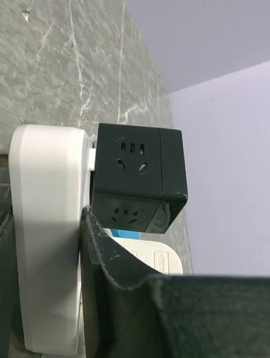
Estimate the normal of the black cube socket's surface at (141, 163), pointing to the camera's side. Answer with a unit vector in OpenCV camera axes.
[0.20, -0.52, -0.83]
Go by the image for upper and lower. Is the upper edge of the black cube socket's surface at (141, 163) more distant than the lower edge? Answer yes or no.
yes
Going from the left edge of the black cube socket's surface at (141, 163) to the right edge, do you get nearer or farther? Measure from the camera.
farther
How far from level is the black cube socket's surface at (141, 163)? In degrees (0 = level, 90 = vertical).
58 degrees
